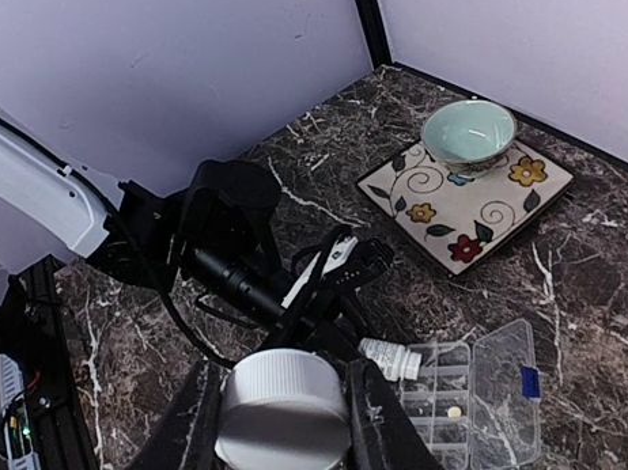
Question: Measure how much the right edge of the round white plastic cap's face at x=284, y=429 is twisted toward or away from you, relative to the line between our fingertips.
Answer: Away by 2°

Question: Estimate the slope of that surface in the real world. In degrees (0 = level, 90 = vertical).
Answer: 71°

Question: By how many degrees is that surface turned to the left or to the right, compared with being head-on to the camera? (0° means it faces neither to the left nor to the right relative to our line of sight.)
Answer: Right by 3°

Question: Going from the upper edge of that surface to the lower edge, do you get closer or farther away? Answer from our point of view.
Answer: Farther away

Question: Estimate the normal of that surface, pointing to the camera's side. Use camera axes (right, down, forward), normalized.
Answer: x=0.09, y=0.45, z=-0.89

